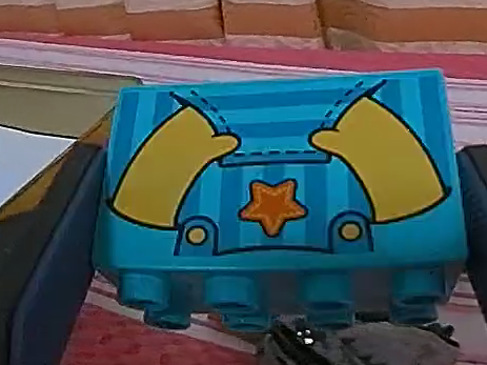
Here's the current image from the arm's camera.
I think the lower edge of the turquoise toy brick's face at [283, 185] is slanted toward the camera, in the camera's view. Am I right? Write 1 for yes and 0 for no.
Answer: 1
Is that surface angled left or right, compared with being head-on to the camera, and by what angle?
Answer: 7 degrees left.
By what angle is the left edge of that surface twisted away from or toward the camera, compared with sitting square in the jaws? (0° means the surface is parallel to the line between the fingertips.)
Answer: 7 degrees away from the camera.
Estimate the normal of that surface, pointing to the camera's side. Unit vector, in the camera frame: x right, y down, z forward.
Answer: x=-0.16, y=-0.43, z=-0.89
